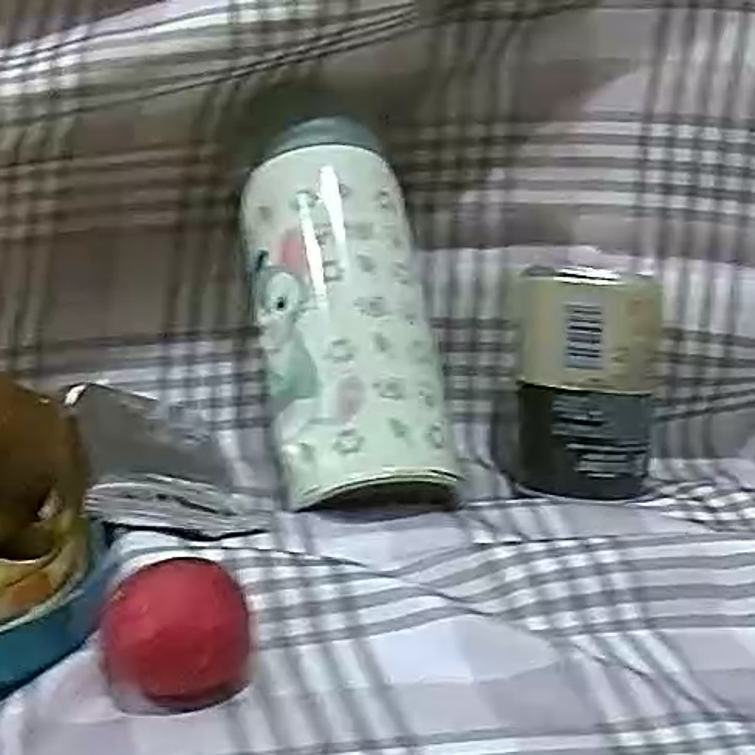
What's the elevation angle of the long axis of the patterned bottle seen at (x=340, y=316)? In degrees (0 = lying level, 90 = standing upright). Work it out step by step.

Ends: lower (x=374, y=516); upper (x=303, y=119)
Axis, upper to lower (right, down, forward): x=0.15, y=0.90, z=-0.41
Up: x=0.04, y=-0.95, z=-0.30
Result: 47 degrees

